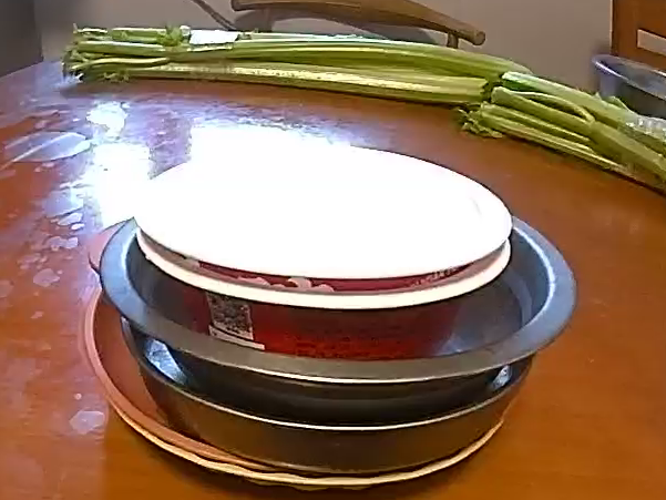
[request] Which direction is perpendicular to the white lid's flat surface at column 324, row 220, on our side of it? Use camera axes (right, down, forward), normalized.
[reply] x=0.06, y=-0.89, z=-0.44
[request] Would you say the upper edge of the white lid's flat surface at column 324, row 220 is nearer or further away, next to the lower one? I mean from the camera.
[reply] further away
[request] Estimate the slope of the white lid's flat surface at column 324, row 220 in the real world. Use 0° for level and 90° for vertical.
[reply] 5 deg
